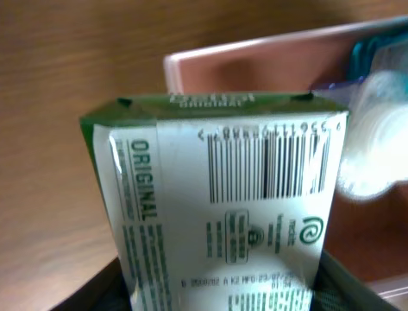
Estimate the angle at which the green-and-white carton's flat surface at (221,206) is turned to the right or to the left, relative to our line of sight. 4 degrees to the right.
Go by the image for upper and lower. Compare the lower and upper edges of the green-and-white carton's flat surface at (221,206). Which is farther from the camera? The lower edge.
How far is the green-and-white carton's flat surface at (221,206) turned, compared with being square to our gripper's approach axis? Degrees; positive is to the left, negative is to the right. -4
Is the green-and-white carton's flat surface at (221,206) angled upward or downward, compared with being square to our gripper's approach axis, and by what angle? 1 degree upward.
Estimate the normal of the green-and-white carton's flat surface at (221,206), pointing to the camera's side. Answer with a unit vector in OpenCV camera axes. [0.00, 0.42, -0.91]
